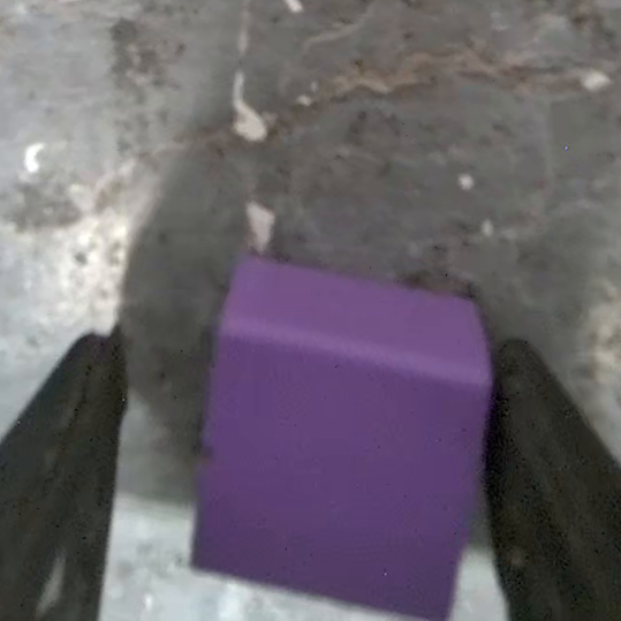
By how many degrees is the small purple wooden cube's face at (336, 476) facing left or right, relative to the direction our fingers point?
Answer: 7° left
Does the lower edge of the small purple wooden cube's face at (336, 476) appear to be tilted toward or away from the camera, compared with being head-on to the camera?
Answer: away from the camera
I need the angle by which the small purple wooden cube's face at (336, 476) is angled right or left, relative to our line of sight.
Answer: 4° left
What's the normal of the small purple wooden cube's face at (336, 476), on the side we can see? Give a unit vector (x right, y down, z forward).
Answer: x=-0.09, y=0.48, z=-0.87
